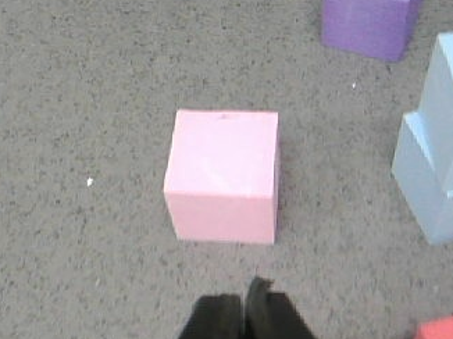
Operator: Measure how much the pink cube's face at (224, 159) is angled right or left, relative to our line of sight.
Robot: left by 7 degrees
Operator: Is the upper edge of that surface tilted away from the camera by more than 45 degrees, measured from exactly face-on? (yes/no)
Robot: no
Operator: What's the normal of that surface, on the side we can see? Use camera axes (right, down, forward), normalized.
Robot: x=-0.09, y=-0.55, z=-0.83
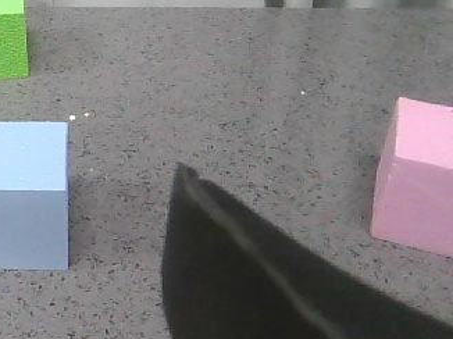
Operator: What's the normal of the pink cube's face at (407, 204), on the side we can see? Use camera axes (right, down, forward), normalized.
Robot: x=-0.26, y=0.60, z=-0.75
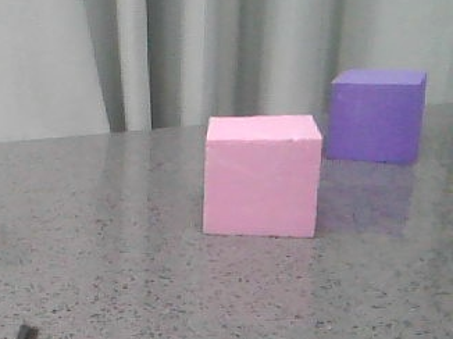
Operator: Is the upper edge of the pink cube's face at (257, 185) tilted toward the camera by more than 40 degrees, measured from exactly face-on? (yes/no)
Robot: no
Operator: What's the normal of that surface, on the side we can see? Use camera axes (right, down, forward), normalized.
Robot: x=-0.02, y=0.29, z=-0.96
